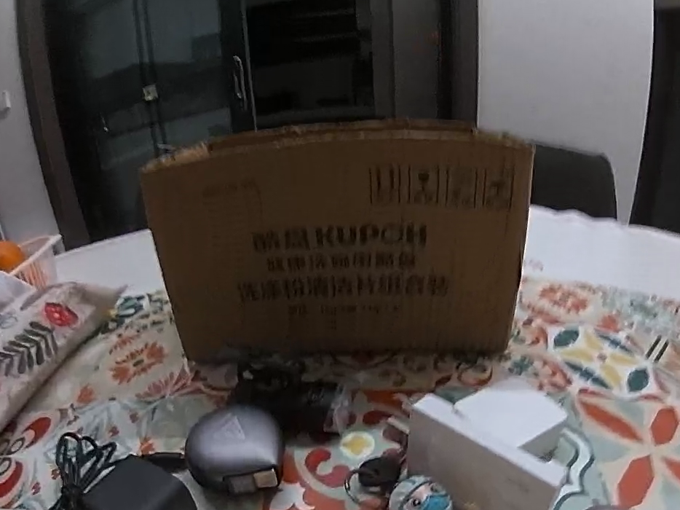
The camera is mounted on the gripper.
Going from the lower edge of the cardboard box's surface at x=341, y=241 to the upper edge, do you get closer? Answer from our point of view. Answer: yes
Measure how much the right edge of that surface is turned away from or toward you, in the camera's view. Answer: toward by 5°
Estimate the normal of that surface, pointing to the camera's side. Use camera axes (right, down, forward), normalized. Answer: (-0.09, 0.39, -0.91)
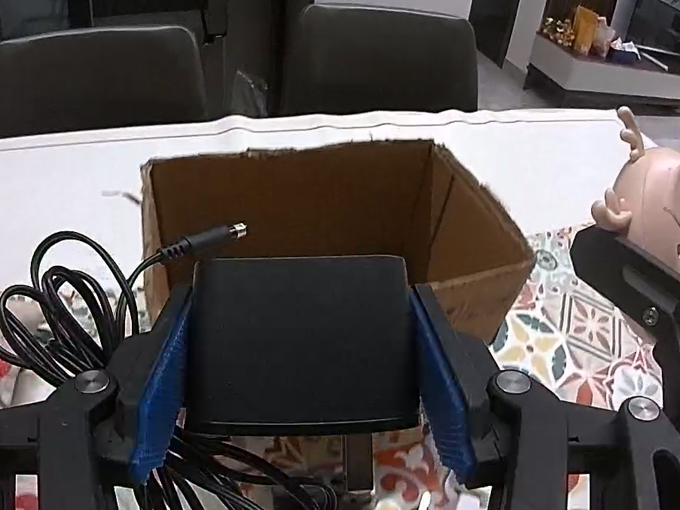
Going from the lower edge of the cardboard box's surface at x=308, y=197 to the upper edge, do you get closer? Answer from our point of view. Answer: yes
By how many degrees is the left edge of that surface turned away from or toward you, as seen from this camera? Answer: toward by 18°
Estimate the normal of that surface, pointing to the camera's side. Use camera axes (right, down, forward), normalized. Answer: (0.29, 0.71, -0.64)
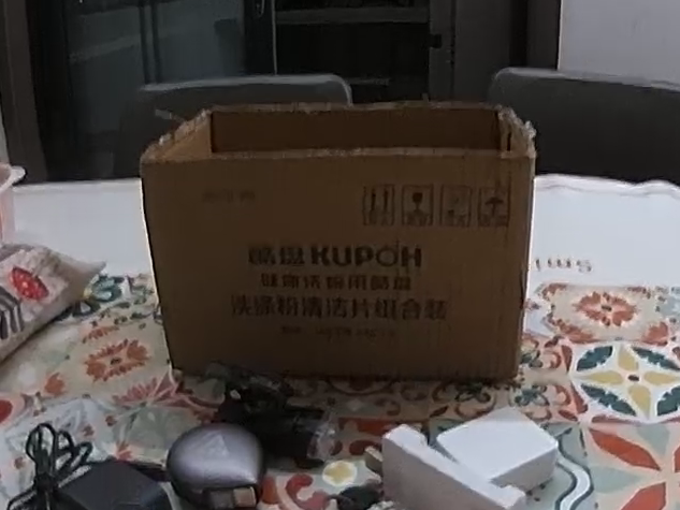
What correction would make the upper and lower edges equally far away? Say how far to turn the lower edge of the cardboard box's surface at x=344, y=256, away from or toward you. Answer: turn it toward me by 25°
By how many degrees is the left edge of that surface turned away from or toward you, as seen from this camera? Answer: away by 10°
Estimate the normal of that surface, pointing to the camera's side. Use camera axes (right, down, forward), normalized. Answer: (-0.17, 0.42, -0.89)
